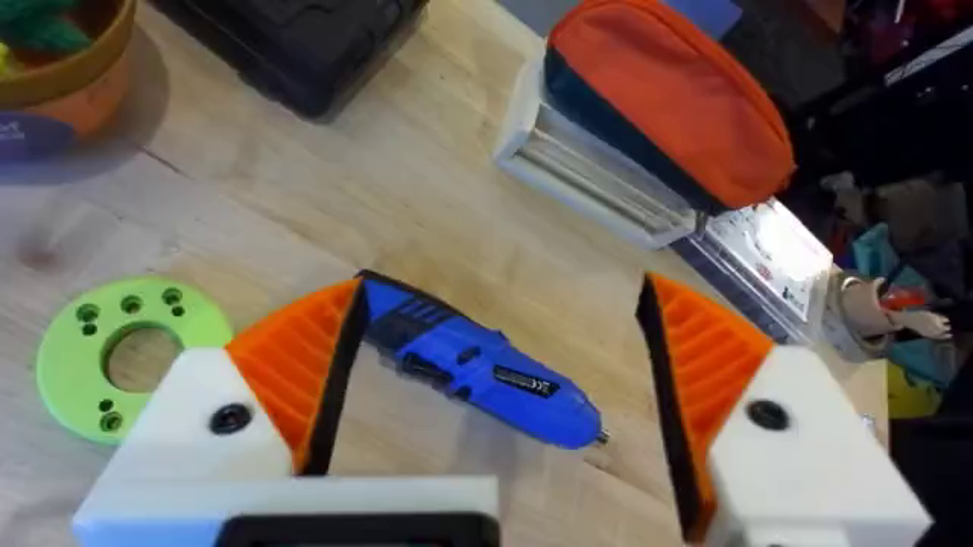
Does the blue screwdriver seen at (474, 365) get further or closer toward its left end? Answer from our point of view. closer
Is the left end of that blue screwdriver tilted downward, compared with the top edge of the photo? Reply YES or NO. NO
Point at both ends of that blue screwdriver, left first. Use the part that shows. (347, 293) and (606, 441)
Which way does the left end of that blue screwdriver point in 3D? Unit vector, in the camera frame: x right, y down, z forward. [-0.83, -0.51, -0.20]
